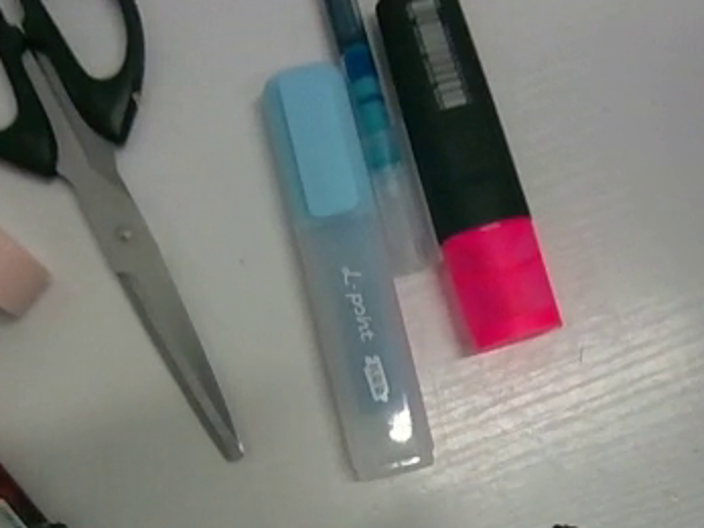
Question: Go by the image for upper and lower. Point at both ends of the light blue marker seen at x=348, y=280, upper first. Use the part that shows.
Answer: x=295, y=67 and x=395, y=474

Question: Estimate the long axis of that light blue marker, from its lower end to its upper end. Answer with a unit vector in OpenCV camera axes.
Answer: (-0.24, -0.95, 0.17)

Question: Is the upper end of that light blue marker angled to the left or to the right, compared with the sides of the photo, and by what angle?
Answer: left by 14°

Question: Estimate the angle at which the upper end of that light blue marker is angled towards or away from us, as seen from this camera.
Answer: away by 9°

